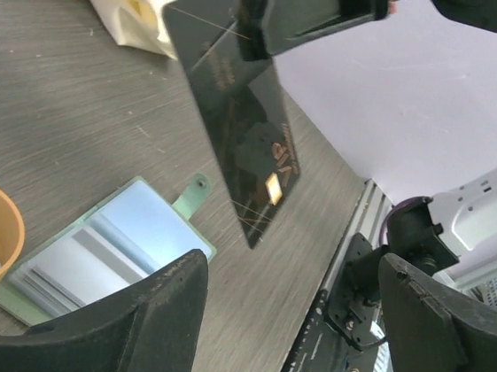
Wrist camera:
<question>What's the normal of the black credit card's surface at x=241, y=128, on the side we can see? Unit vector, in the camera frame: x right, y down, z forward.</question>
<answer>[0.70, 0.05, -0.71]</answer>
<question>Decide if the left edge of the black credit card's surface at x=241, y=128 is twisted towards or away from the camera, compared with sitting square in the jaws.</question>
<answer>Towards the camera.</answer>
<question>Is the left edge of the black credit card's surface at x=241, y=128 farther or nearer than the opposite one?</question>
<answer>Nearer.</answer>
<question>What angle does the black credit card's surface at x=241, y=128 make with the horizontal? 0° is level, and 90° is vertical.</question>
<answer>36°.</answer>
